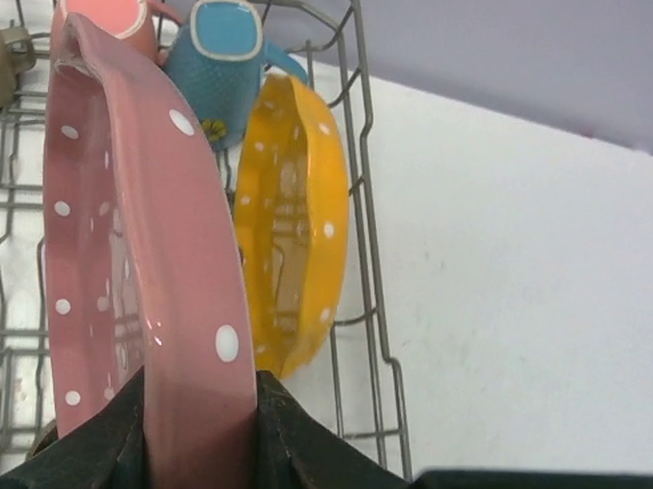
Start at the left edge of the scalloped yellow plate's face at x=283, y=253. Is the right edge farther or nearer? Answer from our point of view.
nearer
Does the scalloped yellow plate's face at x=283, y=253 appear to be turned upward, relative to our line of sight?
yes
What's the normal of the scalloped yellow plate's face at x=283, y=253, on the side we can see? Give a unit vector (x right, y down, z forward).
(-0.93, -0.13, -0.33)
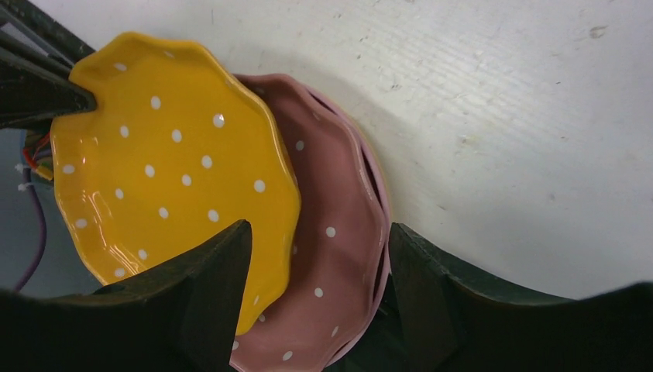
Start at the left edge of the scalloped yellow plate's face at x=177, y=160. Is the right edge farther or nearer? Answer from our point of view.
nearer
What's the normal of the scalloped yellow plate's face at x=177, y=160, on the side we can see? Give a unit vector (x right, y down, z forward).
(-0.35, 0.23, -0.91)
